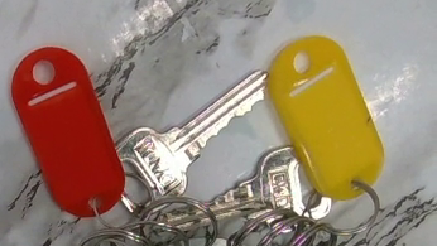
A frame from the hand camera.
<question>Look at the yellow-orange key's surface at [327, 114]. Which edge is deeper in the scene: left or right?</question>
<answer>the right edge</answer>
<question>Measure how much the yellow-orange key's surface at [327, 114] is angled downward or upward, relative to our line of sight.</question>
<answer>downward by 2 degrees</answer>
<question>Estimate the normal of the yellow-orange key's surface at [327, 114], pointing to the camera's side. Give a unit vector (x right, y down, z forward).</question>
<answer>[0.32, 0.02, -0.95]</answer>
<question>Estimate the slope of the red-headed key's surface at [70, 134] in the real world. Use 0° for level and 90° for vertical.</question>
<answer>2 degrees</answer>
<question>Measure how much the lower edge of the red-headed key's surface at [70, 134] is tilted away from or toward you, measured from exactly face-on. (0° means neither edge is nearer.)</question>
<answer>away from me by 2 degrees</answer>
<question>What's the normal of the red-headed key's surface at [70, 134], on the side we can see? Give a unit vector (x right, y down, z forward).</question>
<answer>[0.32, 0.03, -0.95]</answer>
